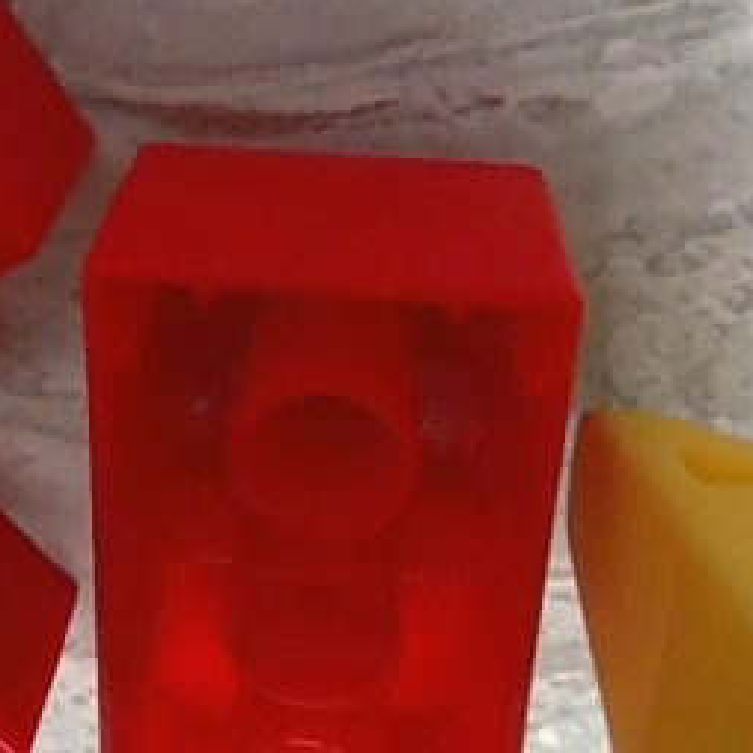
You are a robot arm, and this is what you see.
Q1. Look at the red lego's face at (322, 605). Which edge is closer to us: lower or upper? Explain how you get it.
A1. Normal (right, down, forward): (-0.08, 0.55, -0.83)
Result: upper

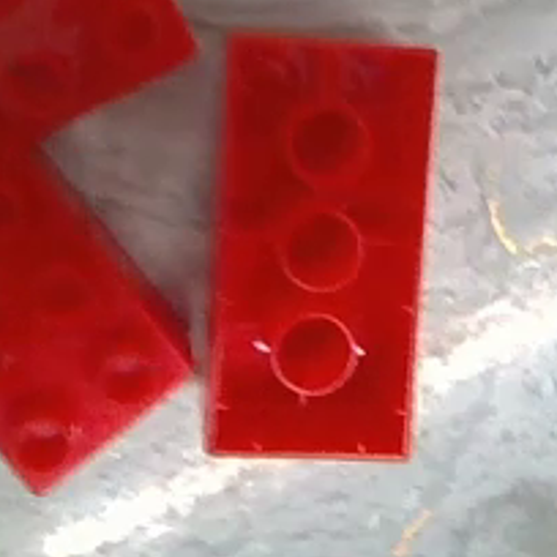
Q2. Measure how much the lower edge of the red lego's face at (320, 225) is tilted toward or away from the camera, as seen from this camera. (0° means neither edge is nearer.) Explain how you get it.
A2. Normal (right, down, forward): (0.02, 0.28, -0.96)
Result: away by 14°

